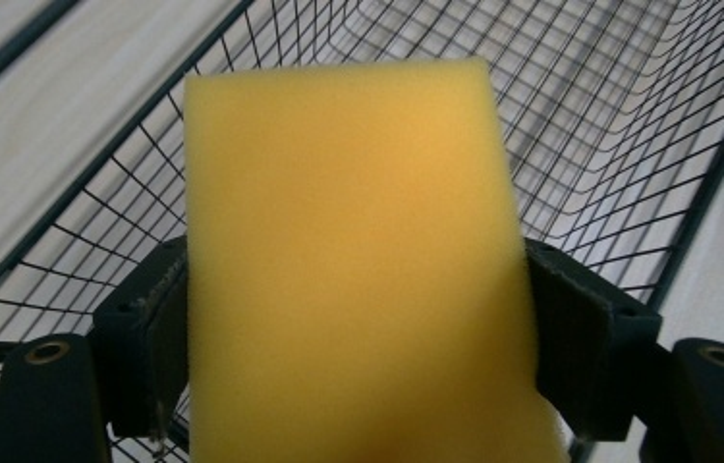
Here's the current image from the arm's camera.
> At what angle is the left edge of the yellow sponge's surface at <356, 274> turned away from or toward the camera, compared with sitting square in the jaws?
1° toward the camera.
